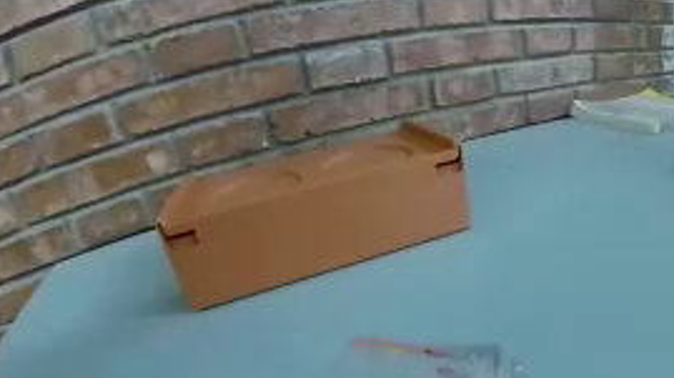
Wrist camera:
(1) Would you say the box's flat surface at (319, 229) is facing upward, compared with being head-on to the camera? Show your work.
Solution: Normal (right, down, forward): x=0.16, y=0.26, z=-0.95
Result: no
